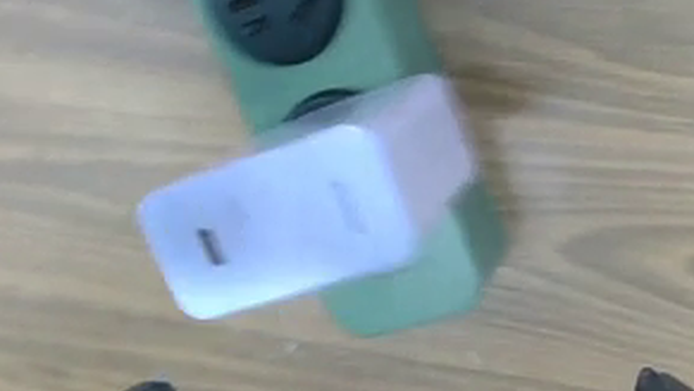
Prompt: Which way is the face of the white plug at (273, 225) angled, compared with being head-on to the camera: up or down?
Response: Down

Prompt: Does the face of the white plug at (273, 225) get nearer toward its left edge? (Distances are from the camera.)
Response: Nope

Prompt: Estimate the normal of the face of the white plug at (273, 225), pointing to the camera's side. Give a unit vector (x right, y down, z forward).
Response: x=-0.33, y=0.27, z=-0.90

